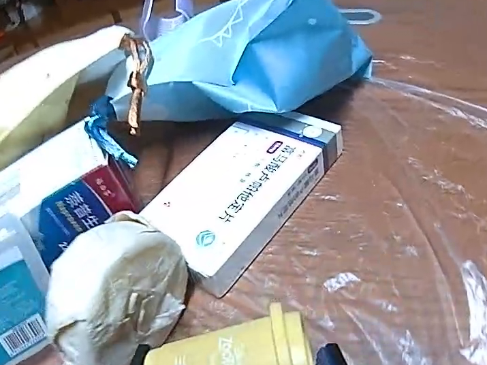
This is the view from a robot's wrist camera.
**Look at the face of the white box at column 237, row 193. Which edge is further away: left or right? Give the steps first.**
Normal (right, down, forward): (-0.22, -0.68, -0.70)
Result: Left.

